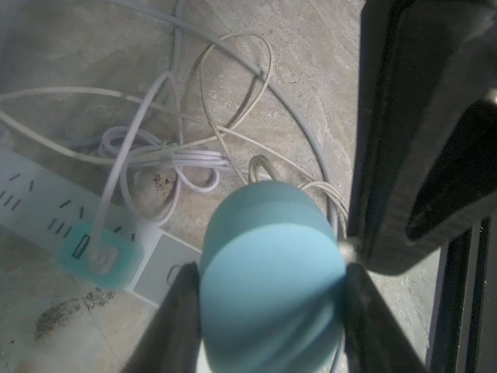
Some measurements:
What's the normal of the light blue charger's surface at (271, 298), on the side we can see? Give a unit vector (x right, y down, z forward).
(0.06, 0.35, -0.93)
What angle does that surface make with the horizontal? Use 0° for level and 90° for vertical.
31°
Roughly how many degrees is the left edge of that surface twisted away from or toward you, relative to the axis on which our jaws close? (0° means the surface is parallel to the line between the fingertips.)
7° toward
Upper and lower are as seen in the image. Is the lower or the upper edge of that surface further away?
lower
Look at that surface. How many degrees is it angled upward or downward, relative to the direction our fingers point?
21° up
